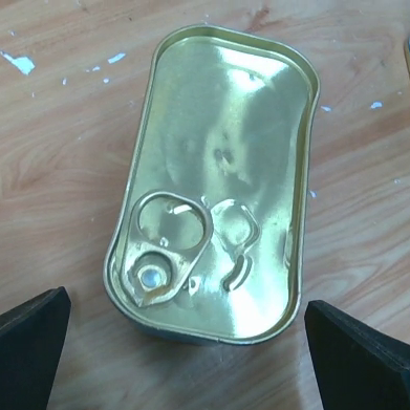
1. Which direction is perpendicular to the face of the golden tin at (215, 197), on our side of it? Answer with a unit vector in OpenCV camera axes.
(0.17, -0.35, -0.92)
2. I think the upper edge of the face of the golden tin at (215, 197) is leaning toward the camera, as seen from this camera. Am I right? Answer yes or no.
no
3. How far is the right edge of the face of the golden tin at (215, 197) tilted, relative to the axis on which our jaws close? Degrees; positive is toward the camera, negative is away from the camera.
-8
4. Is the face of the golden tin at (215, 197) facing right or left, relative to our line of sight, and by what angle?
12 degrees right
